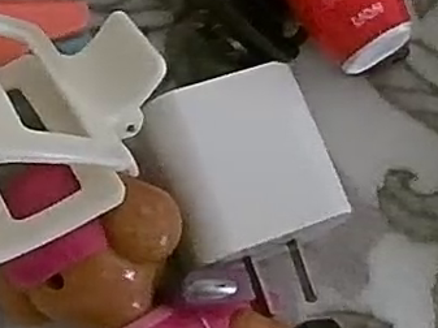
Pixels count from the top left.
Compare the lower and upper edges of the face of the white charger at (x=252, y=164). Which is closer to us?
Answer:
The lower edge.
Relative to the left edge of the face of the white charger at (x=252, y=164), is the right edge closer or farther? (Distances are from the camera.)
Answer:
Farther.
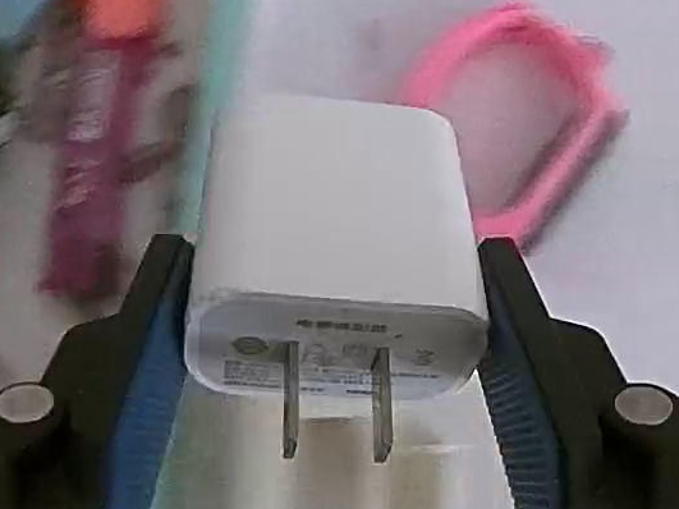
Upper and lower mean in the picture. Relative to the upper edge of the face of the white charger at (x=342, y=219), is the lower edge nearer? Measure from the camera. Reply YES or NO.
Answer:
YES
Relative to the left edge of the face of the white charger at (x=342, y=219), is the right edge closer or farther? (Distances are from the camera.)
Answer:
Farther.
